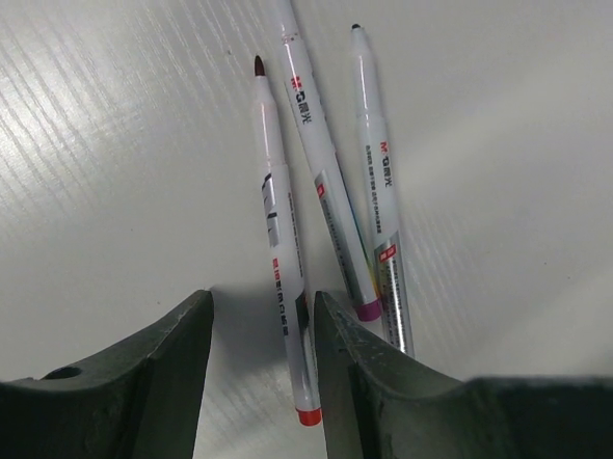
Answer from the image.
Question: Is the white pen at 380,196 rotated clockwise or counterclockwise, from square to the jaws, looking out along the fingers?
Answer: Counterclockwise.

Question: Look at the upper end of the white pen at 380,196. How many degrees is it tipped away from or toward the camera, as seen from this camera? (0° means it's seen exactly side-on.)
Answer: Toward by 6 degrees.

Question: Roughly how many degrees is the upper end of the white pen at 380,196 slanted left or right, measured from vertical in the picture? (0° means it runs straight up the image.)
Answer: Left by 7 degrees.

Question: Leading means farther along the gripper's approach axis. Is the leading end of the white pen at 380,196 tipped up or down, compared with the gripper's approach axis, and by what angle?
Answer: Up by 51 degrees.

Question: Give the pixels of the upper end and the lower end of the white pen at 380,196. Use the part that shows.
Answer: 357,23 and 400,356

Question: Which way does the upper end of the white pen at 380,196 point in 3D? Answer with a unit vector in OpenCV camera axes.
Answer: (-0.16, -0.98, -0.14)

